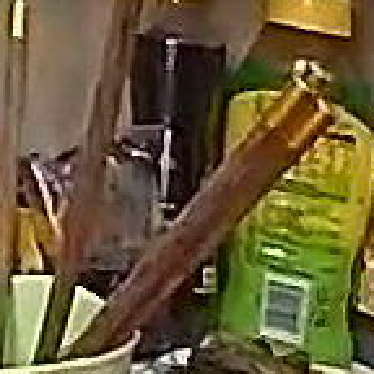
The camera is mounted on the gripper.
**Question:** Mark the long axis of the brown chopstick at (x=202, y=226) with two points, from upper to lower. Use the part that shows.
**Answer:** (x=327, y=85) and (x=73, y=368)

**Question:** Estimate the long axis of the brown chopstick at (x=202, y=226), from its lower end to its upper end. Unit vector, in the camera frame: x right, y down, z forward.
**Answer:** x=0.63, y=-0.71, z=-0.30

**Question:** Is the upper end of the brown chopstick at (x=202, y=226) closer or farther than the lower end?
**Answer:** closer

